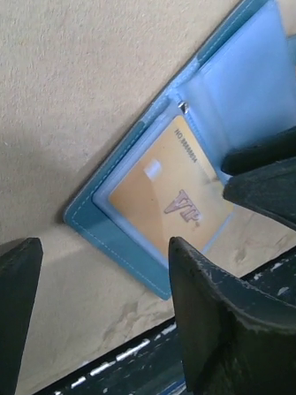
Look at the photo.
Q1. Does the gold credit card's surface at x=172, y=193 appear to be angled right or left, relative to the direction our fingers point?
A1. right

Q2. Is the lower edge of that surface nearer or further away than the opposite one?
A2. further away

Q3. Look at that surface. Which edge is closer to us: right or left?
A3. left

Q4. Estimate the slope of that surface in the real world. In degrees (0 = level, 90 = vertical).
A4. 1°

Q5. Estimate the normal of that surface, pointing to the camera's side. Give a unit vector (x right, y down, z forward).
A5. [0.62, 0.36, -0.70]

